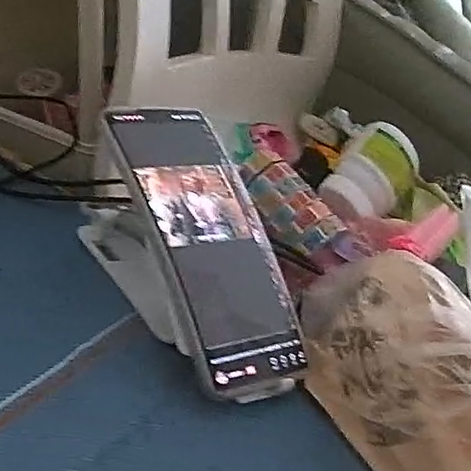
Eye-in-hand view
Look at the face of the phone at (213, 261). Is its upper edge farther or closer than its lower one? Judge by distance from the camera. farther
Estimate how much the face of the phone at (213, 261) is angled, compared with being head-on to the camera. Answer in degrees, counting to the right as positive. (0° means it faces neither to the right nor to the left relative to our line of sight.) 34
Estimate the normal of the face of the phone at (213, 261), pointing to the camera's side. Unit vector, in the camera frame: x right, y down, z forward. x=0.55, y=-0.41, z=-0.73
